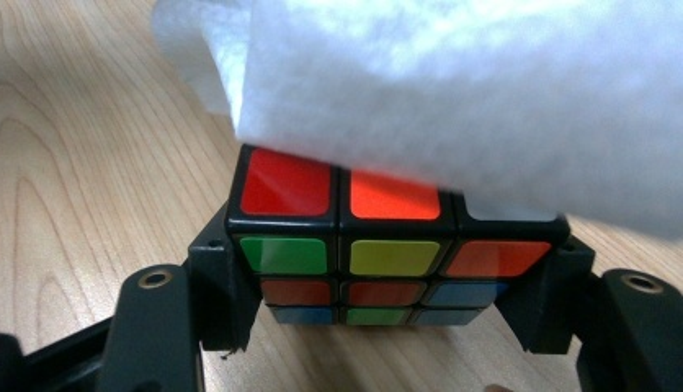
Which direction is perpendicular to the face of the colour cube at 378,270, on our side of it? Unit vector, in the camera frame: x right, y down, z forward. [0.00, 0.78, -0.63]
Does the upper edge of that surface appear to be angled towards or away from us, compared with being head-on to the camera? towards us
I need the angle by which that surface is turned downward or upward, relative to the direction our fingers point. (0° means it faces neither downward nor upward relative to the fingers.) downward by 33°
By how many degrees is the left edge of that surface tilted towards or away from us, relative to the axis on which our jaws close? away from us by 1°
